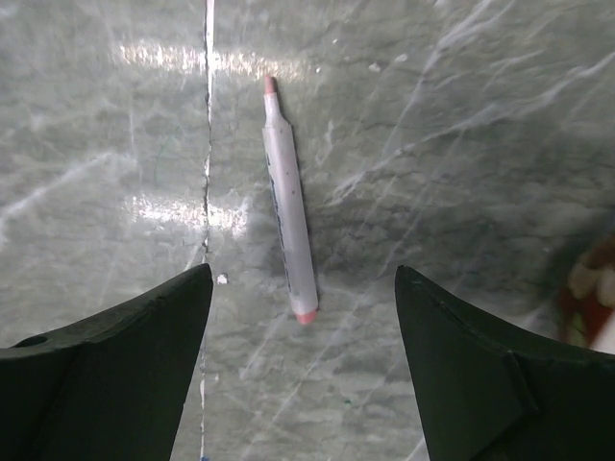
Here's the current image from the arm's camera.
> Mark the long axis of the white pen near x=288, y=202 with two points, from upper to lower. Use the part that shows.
x=268, y=76 and x=308, y=323
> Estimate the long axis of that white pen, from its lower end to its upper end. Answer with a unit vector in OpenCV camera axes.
x=-0.14, y=-0.93, z=-0.35
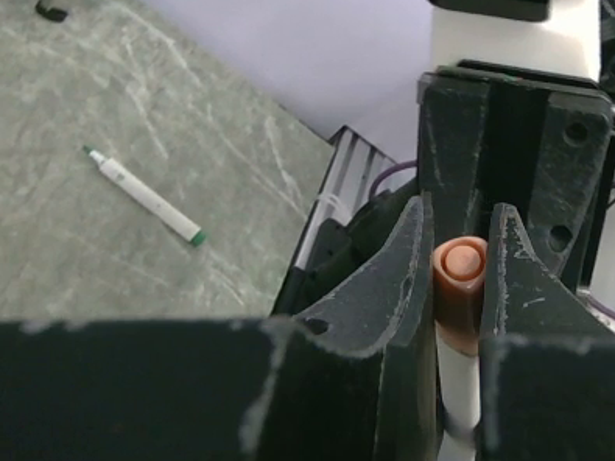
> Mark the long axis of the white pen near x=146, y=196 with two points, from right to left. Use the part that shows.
x=203, y=241 and x=84, y=147
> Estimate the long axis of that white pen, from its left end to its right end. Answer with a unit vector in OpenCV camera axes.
x=0.76, y=0.65, z=0.09
